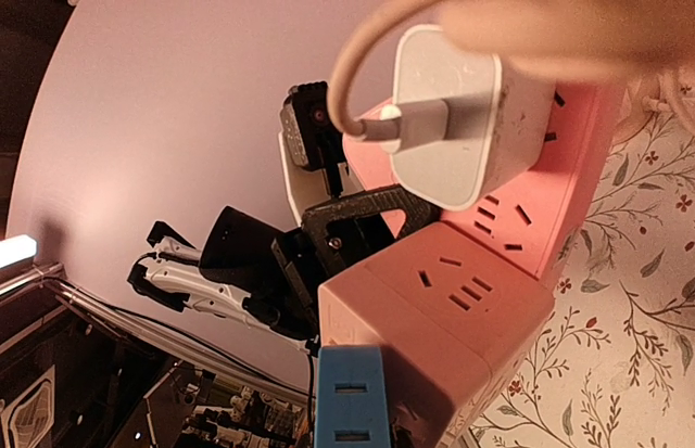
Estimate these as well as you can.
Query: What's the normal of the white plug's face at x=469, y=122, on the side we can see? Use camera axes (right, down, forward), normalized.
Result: x=-0.68, y=0.37, z=-0.64
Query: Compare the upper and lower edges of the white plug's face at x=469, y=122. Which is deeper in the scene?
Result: The lower edge
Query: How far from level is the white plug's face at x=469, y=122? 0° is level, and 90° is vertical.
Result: 58 degrees
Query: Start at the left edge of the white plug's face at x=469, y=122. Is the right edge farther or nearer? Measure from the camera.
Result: Nearer
